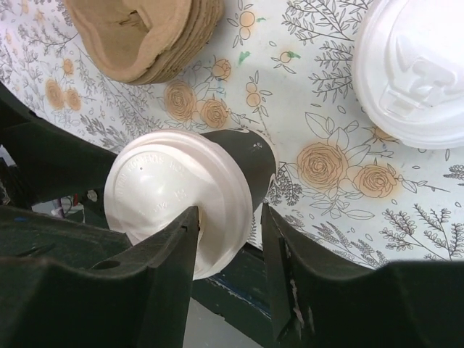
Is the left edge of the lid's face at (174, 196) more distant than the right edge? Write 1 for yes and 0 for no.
1
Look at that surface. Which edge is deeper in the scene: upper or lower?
Lower
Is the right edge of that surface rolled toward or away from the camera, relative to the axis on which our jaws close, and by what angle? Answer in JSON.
{"direction": "toward", "degrees": 22}
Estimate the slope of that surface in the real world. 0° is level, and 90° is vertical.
14°
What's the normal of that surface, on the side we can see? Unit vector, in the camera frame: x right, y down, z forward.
(-0.38, 0.15, -0.91)
